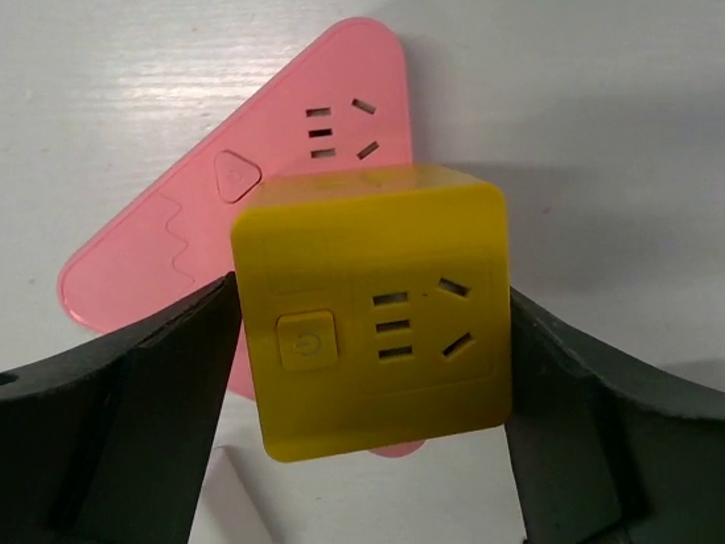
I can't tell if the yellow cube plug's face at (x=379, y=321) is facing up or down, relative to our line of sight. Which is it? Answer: down
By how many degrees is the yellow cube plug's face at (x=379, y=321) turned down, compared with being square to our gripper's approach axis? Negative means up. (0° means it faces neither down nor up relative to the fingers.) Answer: -39
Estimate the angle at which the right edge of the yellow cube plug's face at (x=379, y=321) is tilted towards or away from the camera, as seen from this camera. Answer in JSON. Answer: {"direction": "away", "degrees": 6}
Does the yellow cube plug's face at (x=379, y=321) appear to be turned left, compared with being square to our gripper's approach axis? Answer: no
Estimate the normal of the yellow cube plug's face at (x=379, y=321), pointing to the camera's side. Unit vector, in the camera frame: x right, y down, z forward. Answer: (0.06, 0.28, -0.96)
